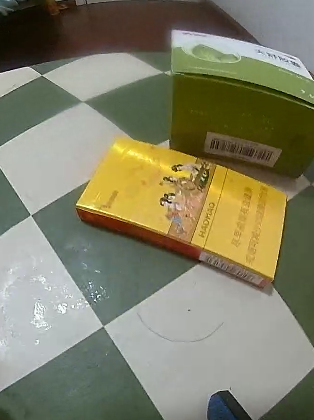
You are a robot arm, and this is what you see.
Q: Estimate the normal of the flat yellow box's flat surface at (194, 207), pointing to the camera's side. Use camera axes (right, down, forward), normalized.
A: x=0.05, y=-0.55, z=-0.83
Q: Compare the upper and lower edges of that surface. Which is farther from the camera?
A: upper
